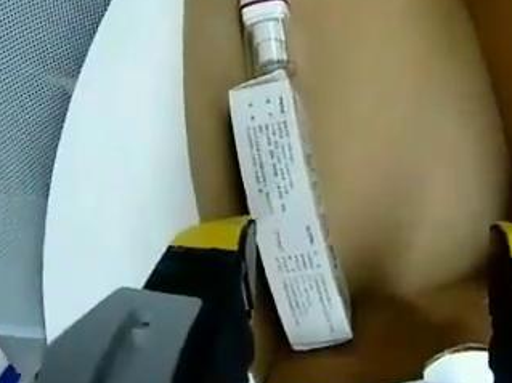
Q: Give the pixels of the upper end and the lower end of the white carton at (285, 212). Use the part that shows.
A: (259, 74) and (325, 346)
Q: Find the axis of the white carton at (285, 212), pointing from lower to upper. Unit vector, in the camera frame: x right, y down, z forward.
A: (-0.19, -0.98, -0.01)
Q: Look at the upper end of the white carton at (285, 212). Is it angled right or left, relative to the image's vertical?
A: left
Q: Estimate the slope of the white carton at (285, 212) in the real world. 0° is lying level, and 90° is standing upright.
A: 1 degree
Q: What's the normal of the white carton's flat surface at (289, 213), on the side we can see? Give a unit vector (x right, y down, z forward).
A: (-0.25, 0.05, -0.97)
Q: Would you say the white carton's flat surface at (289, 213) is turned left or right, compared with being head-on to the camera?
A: left
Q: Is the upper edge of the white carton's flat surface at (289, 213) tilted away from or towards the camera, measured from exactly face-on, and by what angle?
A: 7 degrees towards
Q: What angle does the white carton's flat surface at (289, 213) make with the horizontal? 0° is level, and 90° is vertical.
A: 3 degrees
